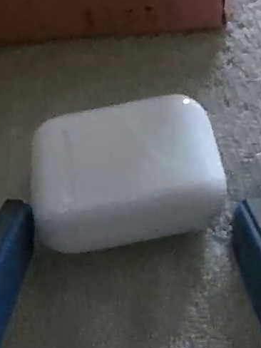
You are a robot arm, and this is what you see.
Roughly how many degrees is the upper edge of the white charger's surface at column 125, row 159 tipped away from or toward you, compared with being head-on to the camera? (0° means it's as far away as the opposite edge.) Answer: Away by 30°
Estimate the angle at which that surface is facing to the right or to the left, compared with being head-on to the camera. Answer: Left by 10°
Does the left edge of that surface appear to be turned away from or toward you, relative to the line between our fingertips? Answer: Away
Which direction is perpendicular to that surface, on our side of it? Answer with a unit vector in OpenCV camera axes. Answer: x=-0.15, y=-0.46, z=-0.87
